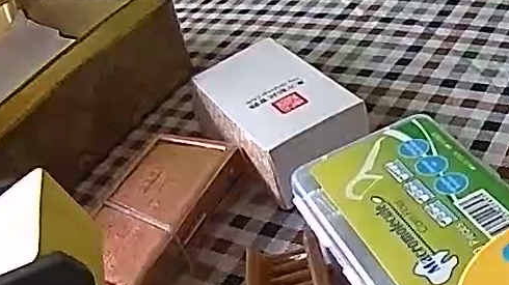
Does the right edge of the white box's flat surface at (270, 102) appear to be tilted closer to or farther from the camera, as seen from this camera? Closer
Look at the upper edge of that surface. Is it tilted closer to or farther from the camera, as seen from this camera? Farther
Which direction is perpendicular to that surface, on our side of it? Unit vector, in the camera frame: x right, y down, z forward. x=-0.29, y=-0.79, z=-0.55
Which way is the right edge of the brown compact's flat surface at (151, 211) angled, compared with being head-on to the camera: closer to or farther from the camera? Closer
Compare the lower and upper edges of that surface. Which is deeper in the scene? Upper
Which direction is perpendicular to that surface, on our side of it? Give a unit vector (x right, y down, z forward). x=-0.27, y=-0.77, z=-0.58
